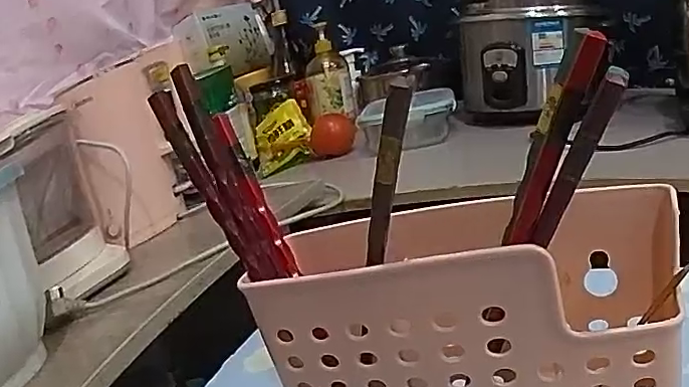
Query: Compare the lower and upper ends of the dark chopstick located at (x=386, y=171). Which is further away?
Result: the lower end
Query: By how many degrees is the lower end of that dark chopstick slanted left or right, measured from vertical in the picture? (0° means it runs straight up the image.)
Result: 9 deg left
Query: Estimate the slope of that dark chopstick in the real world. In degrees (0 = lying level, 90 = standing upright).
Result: 59 deg
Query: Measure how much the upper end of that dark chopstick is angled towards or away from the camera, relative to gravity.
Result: 27 deg towards the camera
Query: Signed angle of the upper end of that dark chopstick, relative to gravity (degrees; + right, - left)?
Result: 17
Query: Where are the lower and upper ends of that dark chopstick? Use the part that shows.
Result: (x=373, y=266) and (x=403, y=77)
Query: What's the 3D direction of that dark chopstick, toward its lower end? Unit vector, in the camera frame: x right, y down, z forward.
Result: x=-0.04, y=0.77, z=0.64
